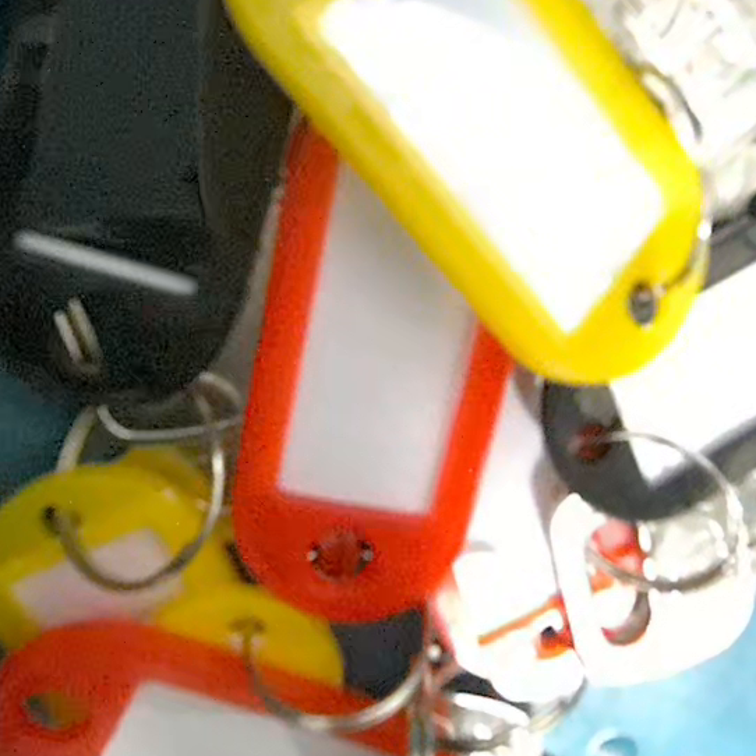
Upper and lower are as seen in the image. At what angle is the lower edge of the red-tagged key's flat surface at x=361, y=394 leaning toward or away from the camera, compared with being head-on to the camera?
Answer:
Away by 23 degrees
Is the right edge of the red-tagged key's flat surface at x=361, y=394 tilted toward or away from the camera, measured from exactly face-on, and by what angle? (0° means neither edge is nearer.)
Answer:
Away by 5 degrees
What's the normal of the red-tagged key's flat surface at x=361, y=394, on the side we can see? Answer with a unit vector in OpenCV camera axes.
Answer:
x=0.10, y=0.38, z=-0.92
